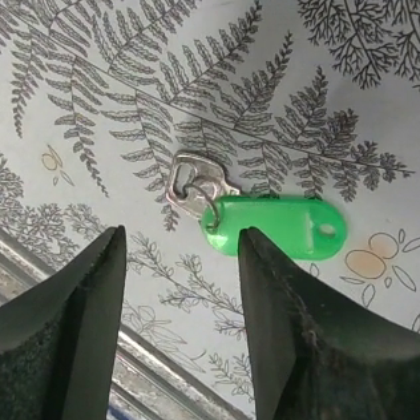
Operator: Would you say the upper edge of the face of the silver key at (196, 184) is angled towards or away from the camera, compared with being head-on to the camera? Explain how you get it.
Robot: Normal (right, down, forward): x=-0.37, y=0.53, z=-0.76
Result: Towards the camera
